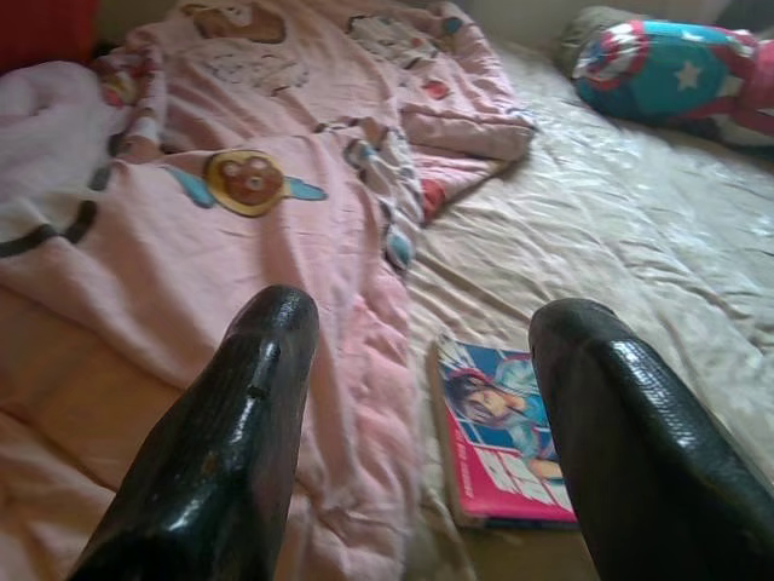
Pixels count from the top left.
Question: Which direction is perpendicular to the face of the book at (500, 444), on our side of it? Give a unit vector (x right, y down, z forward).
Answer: (0.31, -0.70, -0.65)

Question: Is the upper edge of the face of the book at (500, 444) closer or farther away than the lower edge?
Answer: farther away

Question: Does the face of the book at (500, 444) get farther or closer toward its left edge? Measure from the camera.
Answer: closer

